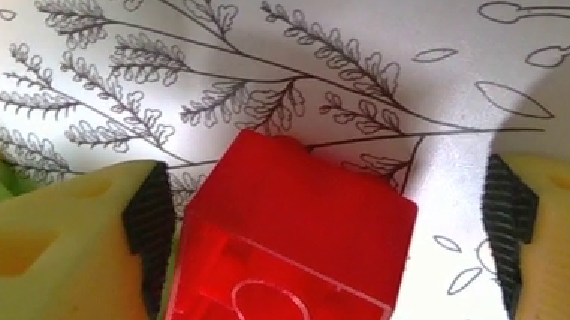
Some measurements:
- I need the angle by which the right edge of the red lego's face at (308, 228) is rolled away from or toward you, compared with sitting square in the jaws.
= Away from me by 11 degrees
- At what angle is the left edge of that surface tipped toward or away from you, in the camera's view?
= Toward me by 11 degrees
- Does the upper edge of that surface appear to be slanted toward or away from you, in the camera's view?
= Away from me
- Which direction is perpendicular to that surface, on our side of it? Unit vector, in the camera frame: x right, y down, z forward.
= [0.14, -0.64, -0.76]
